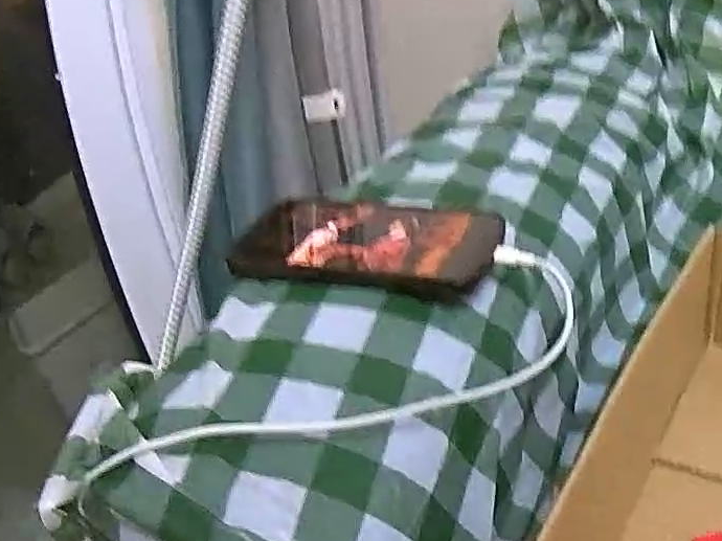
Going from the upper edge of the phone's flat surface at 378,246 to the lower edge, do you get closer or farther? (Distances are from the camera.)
closer
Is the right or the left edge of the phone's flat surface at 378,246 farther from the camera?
left
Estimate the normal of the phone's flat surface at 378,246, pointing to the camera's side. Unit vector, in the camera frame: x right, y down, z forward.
(-0.13, -0.84, -0.53)
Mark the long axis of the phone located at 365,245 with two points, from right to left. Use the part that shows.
500,259 and 231,236
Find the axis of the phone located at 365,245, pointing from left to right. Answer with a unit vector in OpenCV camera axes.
(0.92, 0.11, -0.39)
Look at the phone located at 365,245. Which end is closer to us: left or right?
right
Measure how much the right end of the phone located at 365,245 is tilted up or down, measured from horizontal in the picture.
5 deg down
